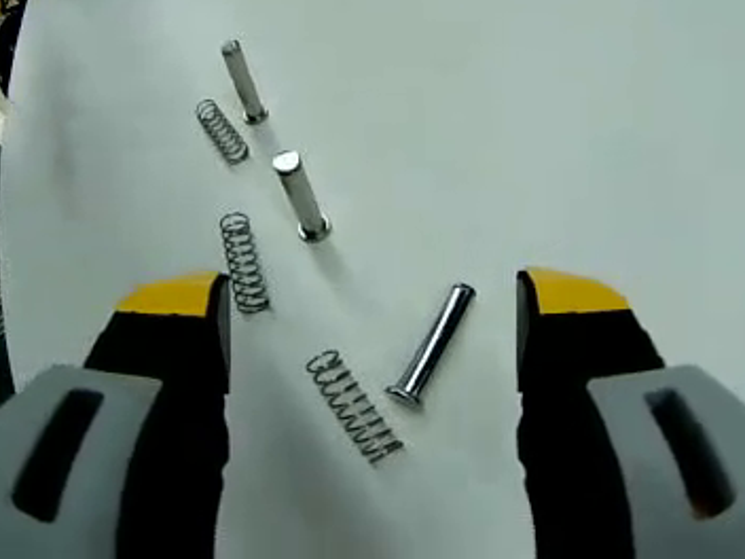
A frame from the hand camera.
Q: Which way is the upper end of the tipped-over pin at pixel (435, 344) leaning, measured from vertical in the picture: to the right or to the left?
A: right
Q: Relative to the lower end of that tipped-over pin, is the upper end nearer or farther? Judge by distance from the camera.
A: farther
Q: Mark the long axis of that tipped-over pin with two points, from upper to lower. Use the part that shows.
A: (467, 284) and (400, 402)
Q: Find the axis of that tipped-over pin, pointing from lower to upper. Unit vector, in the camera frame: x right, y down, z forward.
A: [0.51, -0.79, 0.36]
